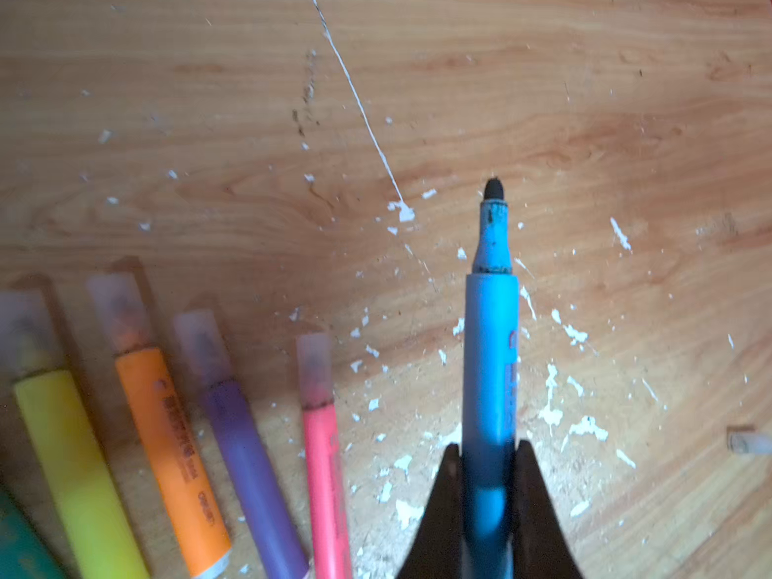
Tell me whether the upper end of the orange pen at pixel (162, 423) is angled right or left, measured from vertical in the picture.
Left
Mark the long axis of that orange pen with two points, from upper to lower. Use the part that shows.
(107, 274) and (218, 575)
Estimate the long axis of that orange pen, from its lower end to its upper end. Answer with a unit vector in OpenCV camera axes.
[-0.39, -0.91, 0.12]
